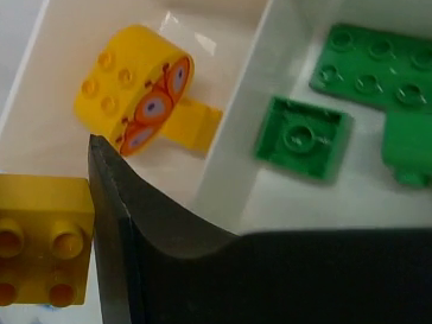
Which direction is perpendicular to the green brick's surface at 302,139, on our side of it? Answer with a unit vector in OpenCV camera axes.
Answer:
(-0.45, -0.05, -0.89)
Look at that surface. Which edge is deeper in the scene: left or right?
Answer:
Left
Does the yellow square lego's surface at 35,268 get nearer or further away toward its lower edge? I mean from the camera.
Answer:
Further away
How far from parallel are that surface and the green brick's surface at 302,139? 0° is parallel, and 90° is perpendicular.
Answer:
54°
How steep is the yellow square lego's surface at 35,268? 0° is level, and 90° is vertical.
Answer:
52°
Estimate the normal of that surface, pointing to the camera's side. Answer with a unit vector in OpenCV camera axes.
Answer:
(0.32, 0.43, -0.85)
